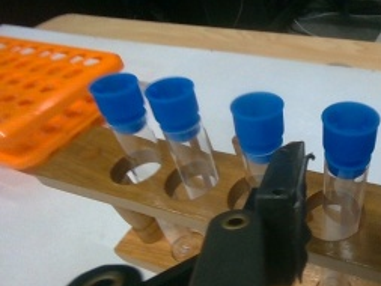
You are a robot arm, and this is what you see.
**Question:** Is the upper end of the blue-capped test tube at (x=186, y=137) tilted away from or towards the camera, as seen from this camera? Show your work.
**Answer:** Ends: upper (x=164, y=78); lower (x=208, y=193)
Axis, lower to upper (right, down, forward): [-0.28, -0.79, -0.55]
Result: towards

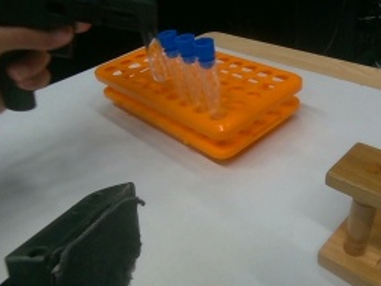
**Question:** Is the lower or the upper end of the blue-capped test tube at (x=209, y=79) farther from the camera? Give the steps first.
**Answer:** Ends: upper (x=203, y=37); lower (x=214, y=118)
Axis, lower to upper (right, down, forward): [-0.16, -0.75, -0.64]
Result: lower

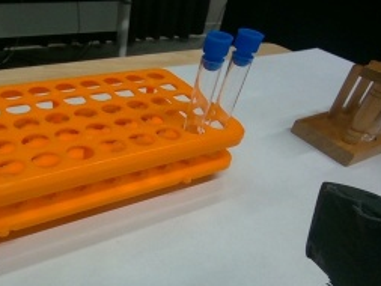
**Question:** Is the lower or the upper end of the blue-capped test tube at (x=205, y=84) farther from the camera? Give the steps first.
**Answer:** Ends: upper (x=220, y=31); lower (x=192, y=132)
Axis, lower to upper (right, down, forward): [0.21, -0.79, -0.57]
Result: lower

